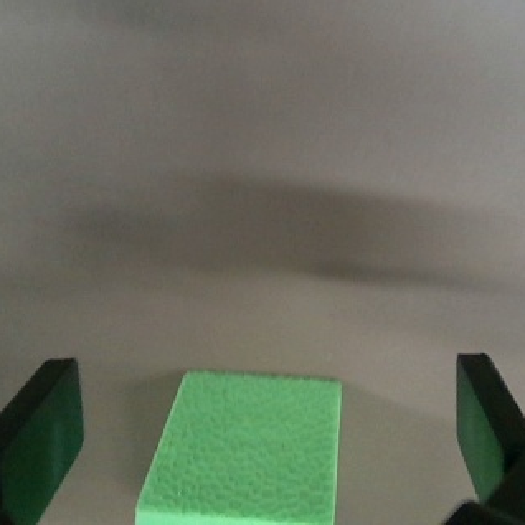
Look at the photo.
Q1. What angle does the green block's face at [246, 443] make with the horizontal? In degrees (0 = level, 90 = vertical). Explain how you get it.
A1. Normal (right, down, forward): (-0.03, -0.88, -0.47)
Up: (-0.17, 0.52, -0.84)
Result: 86°

